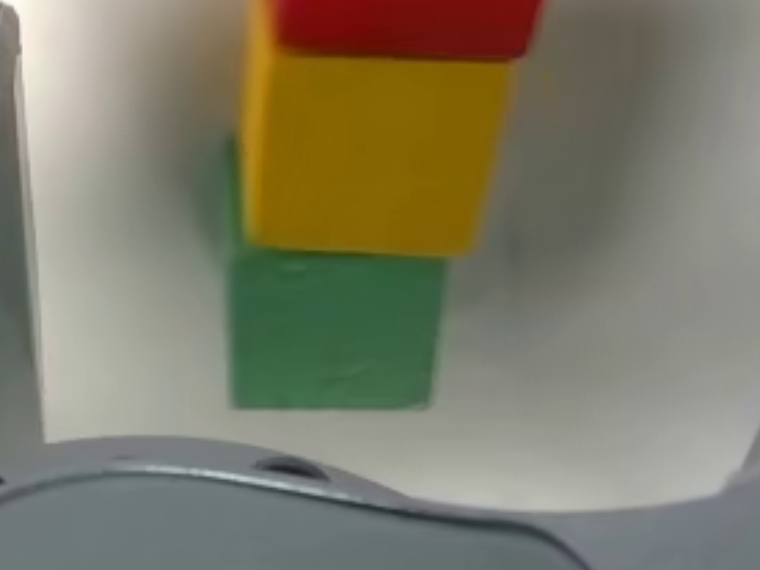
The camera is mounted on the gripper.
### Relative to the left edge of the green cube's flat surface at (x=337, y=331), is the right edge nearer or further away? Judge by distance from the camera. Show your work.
Normal (right, down, forward): x=0.14, y=0.61, z=-0.78
Result: Further away.

